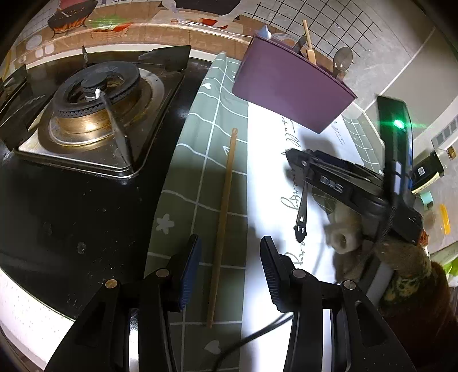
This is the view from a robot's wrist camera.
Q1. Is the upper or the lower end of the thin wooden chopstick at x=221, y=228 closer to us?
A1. the lower end

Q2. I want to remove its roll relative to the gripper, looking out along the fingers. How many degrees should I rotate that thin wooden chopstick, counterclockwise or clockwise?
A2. turn it 8 degrees counterclockwise

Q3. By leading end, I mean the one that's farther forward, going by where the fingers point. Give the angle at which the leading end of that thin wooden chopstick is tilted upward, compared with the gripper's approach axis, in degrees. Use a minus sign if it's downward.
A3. 46

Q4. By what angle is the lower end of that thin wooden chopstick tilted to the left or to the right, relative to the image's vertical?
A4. 7 degrees to the left

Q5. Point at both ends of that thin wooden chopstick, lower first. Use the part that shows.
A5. x=209, y=327 and x=234, y=127

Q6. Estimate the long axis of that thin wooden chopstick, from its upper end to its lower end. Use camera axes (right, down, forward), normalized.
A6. (-0.11, 0.85, -0.52)

